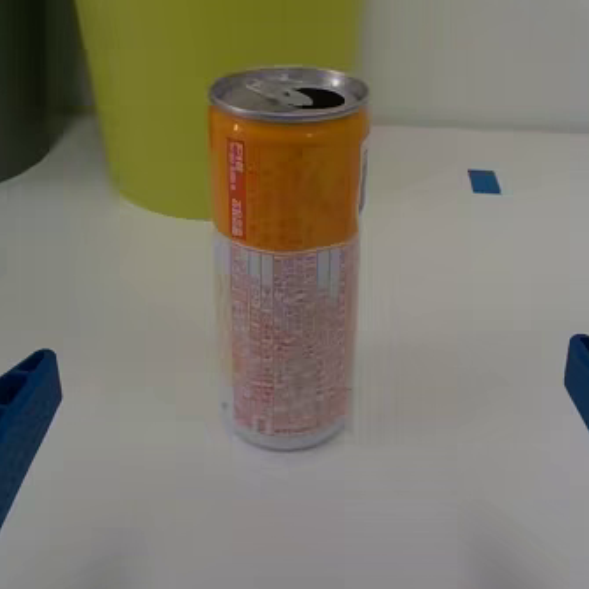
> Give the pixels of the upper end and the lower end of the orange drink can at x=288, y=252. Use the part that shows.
x=293, y=67 and x=284, y=449
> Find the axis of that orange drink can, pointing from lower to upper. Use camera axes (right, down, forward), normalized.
(0.02, -0.81, -0.58)
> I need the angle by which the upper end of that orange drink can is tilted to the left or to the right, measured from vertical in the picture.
1° to the right.
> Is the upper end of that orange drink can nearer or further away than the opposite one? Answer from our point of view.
Nearer.
